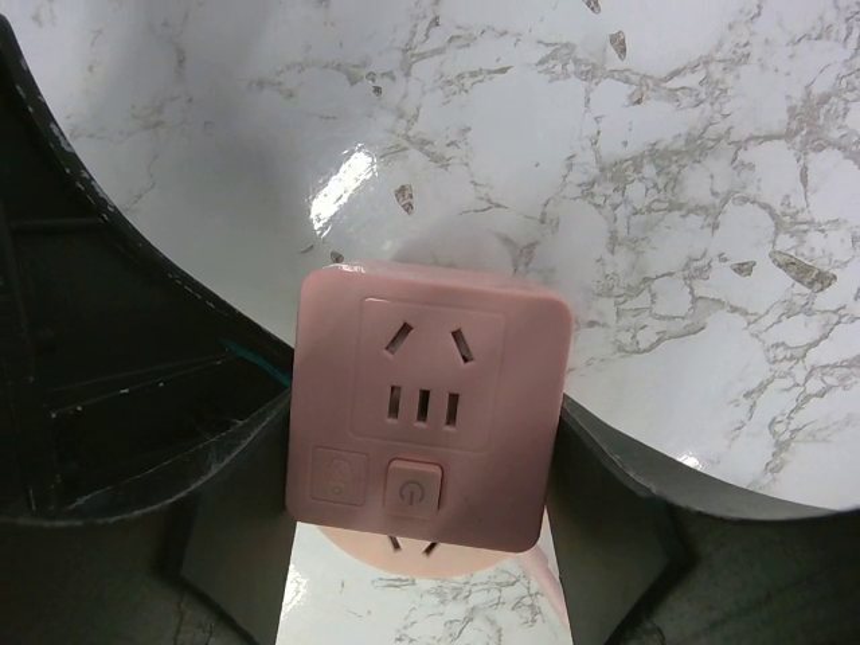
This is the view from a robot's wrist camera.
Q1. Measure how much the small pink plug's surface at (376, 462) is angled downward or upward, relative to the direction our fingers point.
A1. up by 41°

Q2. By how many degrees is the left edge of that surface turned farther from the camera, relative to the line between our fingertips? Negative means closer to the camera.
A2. 1

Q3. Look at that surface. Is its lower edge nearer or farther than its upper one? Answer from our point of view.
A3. farther

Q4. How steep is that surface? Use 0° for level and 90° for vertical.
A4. 3°

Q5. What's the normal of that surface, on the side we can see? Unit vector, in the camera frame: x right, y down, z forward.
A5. x=-0.02, y=0.14, z=-0.99

